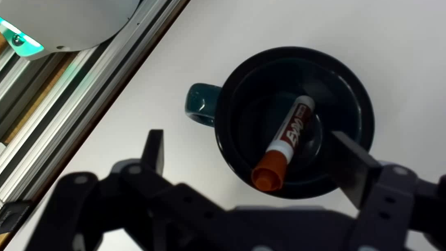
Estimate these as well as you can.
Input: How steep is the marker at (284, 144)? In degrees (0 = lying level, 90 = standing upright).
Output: 38 degrees.
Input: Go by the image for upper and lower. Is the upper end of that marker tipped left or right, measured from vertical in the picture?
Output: Right.
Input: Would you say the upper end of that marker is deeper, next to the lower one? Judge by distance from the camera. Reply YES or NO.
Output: YES
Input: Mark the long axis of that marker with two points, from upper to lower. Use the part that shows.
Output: (307, 96) and (261, 191)
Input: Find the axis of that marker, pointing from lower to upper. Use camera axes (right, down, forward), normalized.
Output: (0.44, -0.58, 0.68)
